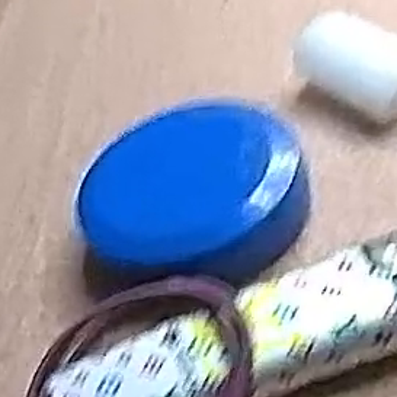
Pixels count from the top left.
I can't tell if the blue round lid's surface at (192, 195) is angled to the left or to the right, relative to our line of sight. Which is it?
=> to the left
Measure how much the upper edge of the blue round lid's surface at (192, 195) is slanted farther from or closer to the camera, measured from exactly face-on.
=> 43° farther from the camera
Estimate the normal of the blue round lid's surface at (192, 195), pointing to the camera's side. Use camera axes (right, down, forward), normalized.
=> (-0.31, -0.65, -0.70)
